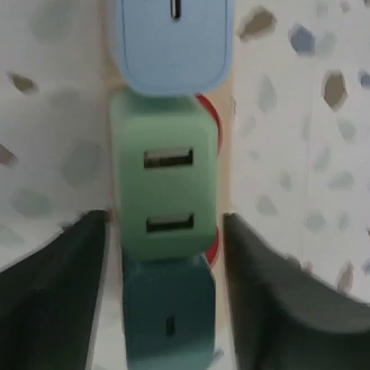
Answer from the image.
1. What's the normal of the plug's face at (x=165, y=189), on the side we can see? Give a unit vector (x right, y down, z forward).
x=0.19, y=0.37, z=-0.91
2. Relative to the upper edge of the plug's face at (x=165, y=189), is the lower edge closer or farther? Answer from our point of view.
Farther.
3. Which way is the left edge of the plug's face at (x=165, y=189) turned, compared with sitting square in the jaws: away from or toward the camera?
Toward.
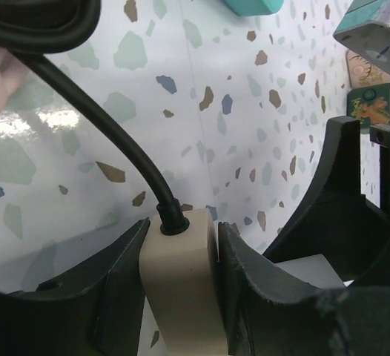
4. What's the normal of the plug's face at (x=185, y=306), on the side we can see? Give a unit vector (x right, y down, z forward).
x=-0.01, y=0.29, z=-0.96
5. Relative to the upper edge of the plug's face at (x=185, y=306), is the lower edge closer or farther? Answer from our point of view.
Farther.
